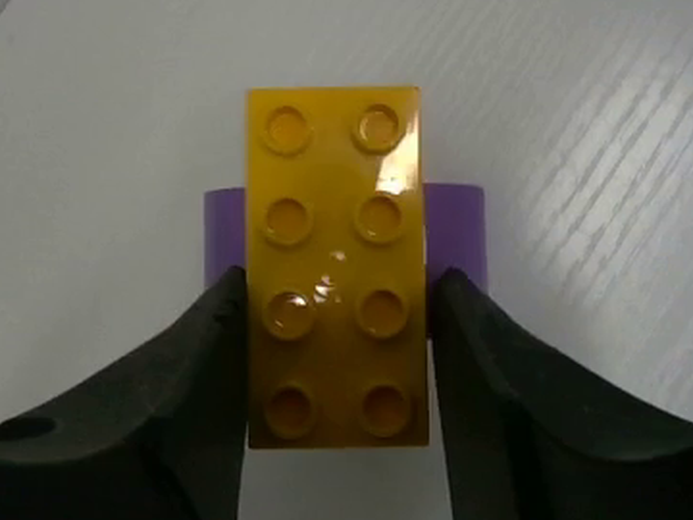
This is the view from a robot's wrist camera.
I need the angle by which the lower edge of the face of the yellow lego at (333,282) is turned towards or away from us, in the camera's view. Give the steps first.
Normal (right, down, forward): (-0.04, 0.01, -1.00)
Result: away by 2°
